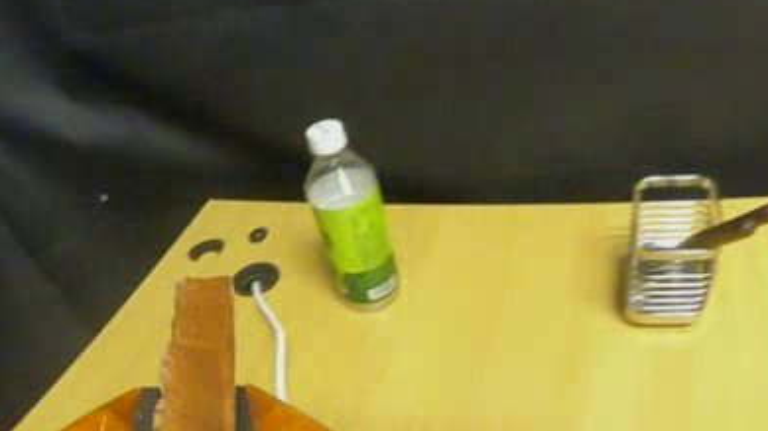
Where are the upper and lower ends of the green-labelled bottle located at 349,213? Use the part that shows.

321,120 and 374,307

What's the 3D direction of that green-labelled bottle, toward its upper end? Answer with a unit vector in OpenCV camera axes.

[-0.20, -0.88, -0.43]

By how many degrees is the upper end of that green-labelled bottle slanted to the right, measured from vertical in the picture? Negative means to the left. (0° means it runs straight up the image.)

-16

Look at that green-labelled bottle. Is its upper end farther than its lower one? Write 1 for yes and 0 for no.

0

